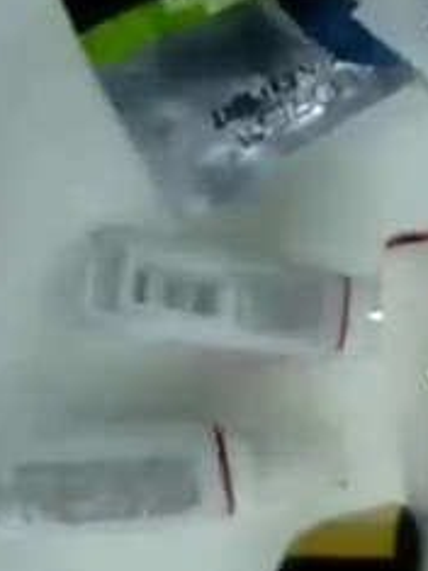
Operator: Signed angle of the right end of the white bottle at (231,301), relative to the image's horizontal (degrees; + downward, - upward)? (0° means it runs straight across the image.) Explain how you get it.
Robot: Ends: right (379,323); left (85,276)
Result: 9
